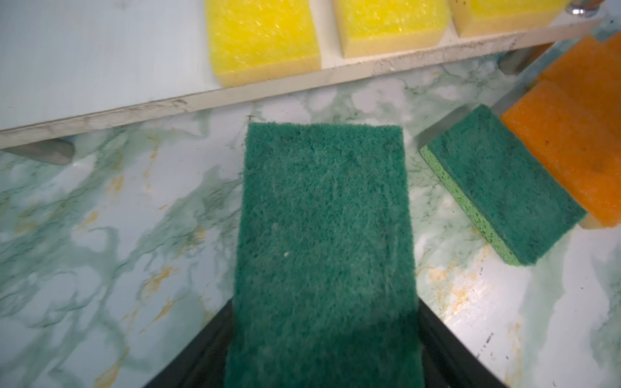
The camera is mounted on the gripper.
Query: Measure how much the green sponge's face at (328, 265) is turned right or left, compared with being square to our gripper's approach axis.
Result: 1 deg right
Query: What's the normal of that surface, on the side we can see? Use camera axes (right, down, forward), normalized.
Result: [-0.04, -0.17, -0.98]
